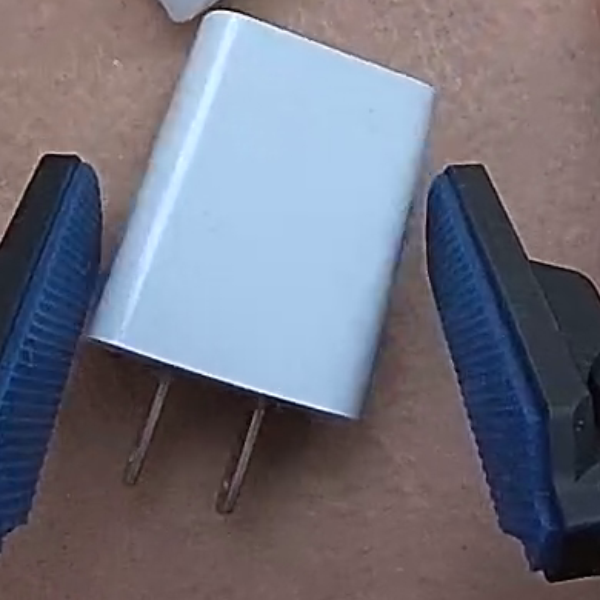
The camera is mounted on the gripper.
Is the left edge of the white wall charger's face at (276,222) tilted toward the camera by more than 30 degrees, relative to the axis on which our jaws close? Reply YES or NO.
NO
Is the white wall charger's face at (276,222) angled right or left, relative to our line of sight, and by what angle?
right by 15 degrees
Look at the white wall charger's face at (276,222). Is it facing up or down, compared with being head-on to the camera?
up
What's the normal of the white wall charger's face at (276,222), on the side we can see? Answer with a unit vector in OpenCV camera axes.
x=0.28, y=-0.11, z=-0.95
